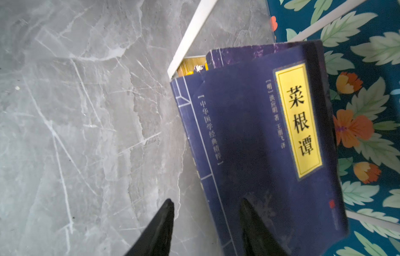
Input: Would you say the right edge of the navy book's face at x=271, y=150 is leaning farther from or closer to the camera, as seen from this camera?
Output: Farther
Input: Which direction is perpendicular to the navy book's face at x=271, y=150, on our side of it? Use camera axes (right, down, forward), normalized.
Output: [0.30, 0.03, -0.95]
